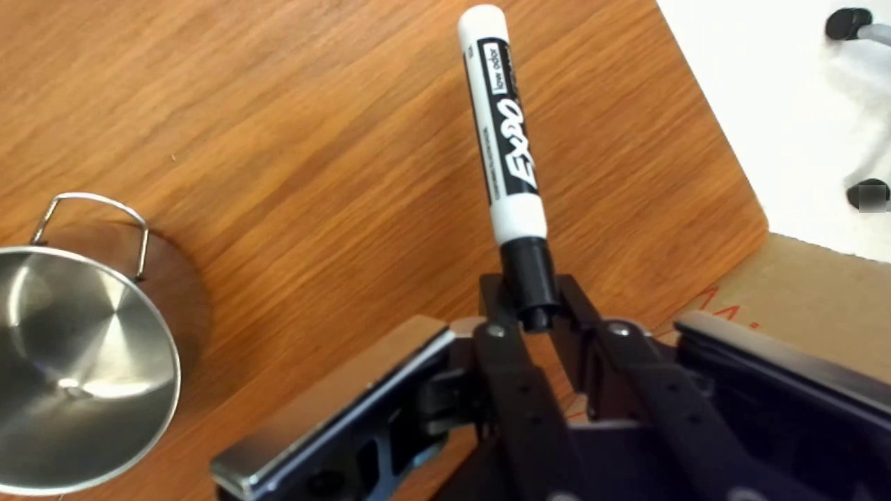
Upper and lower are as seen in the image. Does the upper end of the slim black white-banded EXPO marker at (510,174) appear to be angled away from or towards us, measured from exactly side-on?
Away.
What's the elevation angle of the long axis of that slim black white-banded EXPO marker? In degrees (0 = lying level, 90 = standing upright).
34 degrees.
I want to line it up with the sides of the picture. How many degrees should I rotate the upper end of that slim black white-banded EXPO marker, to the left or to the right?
Turn it right by 11 degrees.
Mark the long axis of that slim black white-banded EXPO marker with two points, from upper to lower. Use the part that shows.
(478,5) and (540,331)
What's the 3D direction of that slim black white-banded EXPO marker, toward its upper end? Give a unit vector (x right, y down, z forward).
x=-0.13, y=-0.93, z=0.33
